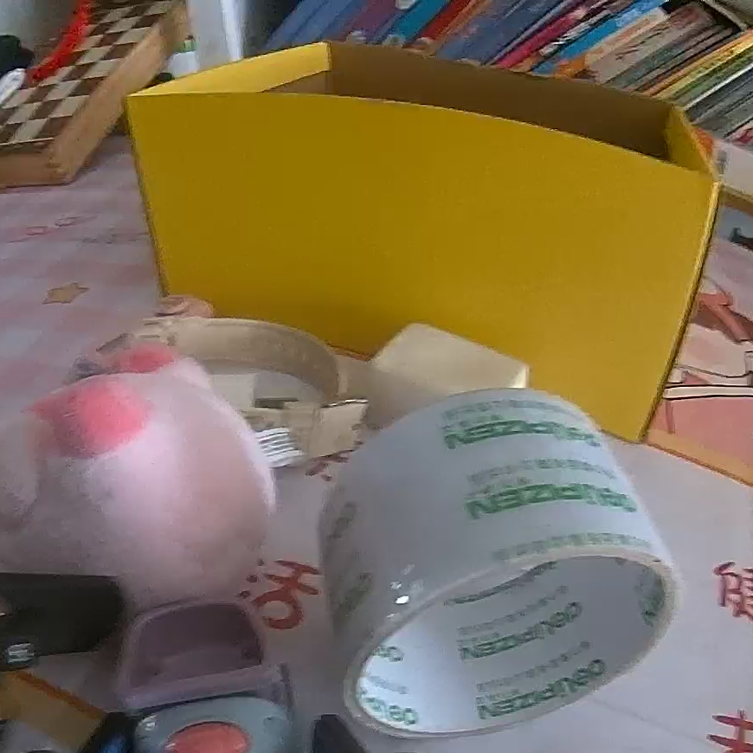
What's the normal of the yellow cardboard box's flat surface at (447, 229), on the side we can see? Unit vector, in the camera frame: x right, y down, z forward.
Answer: (-0.32, 0.55, -0.77)
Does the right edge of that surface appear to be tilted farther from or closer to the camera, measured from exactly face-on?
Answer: closer
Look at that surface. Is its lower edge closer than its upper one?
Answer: no
